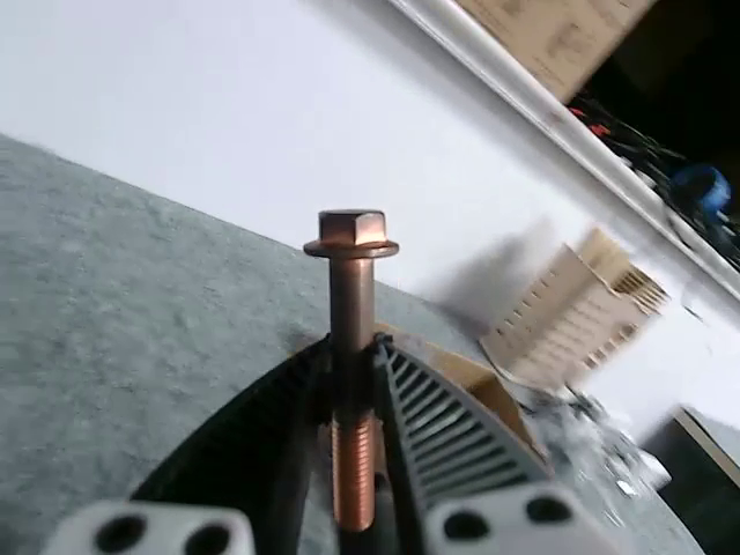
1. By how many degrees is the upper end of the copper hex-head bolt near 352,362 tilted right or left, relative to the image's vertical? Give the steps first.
Ends: upper 351,211; lower 353,531
Result: 0 degrees.
